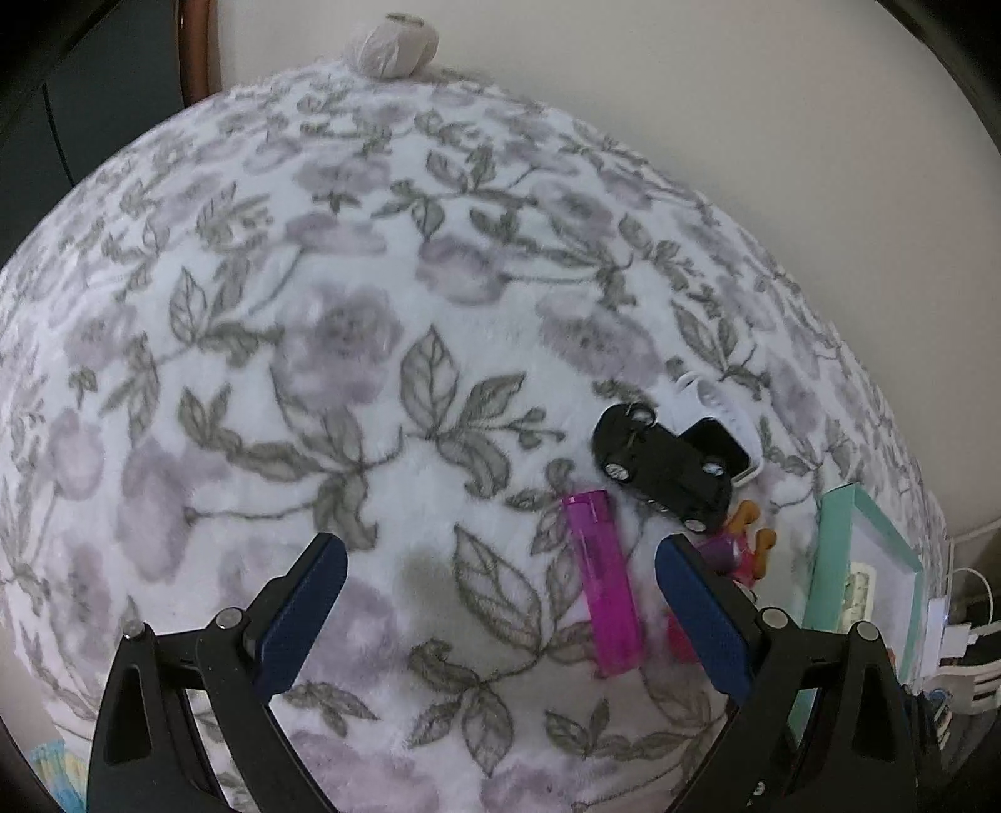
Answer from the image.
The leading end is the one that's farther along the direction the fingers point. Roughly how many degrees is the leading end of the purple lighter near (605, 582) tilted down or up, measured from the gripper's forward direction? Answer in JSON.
{"direction": "up", "degrees": 56}

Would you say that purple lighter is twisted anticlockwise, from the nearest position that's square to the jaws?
yes

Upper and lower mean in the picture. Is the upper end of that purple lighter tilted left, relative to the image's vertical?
yes

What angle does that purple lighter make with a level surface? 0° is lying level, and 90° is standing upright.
0 degrees

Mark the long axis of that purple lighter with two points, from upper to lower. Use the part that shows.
(582, 492) and (625, 672)

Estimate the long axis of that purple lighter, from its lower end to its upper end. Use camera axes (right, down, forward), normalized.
x=-0.23, y=-0.90, z=0.36

